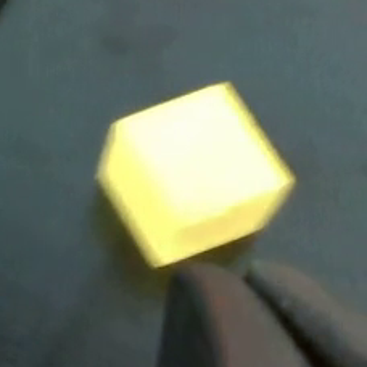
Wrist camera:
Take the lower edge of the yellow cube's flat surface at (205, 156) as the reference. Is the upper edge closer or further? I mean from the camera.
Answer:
further
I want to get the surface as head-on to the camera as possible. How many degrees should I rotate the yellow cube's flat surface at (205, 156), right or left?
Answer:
turn it 14° left
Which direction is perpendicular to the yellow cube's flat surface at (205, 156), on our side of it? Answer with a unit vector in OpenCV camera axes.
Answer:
(0.21, -0.40, -0.89)
